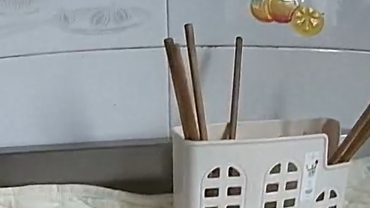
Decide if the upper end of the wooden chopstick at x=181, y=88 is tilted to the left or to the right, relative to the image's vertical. to the left
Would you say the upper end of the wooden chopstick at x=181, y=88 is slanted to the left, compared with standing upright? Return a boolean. true
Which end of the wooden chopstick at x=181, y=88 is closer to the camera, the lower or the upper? the upper end
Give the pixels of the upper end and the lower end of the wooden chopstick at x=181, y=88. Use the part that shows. x=170, y=37 and x=192, y=140
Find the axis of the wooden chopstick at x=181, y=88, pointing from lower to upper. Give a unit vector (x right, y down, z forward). [-0.18, -0.84, -0.51]
